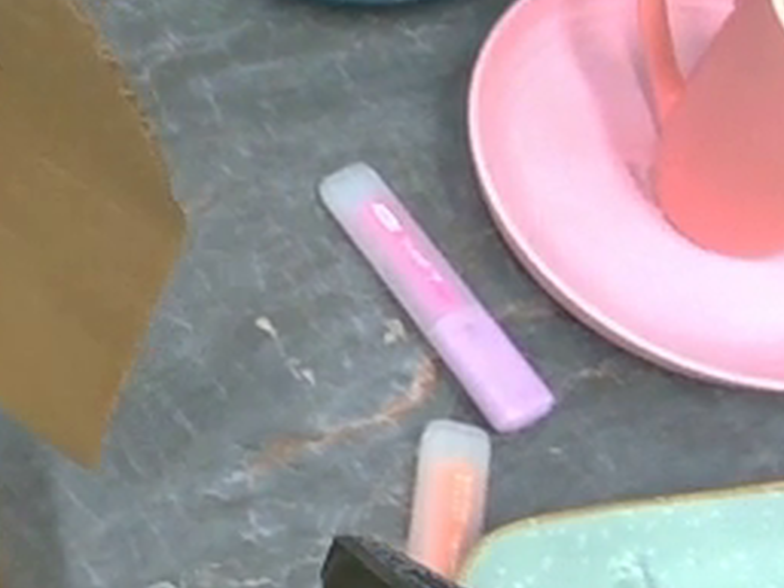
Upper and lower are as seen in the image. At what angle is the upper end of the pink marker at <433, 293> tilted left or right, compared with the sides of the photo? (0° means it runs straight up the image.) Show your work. Ends: upper <334, 170>; lower <534, 421>
Result: 39° left
